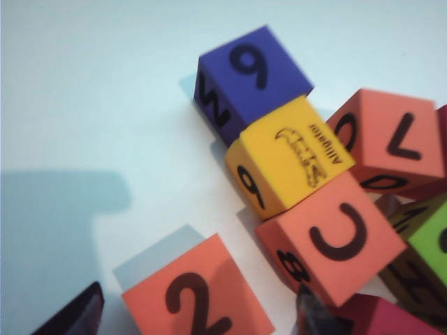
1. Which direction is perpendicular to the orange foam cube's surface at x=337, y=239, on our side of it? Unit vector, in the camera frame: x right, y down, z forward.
x=0.15, y=-0.30, z=-0.94
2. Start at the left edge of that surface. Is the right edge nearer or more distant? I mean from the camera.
More distant.
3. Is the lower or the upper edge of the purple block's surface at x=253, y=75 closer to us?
Lower.
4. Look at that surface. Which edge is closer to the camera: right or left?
Left.
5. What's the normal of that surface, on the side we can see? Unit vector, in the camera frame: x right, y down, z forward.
x=0.14, y=-0.30, z=-0.94
